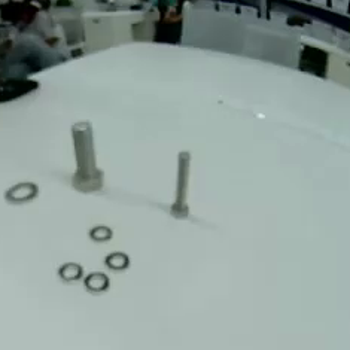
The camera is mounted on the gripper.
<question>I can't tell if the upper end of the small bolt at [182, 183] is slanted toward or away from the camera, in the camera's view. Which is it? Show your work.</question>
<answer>Ends: upper [184, 151]; lower [179, 215]
Axis, lower to upper (right, down, forward): [0.05, -0.86, -0.51]
Result: Toward</answer>
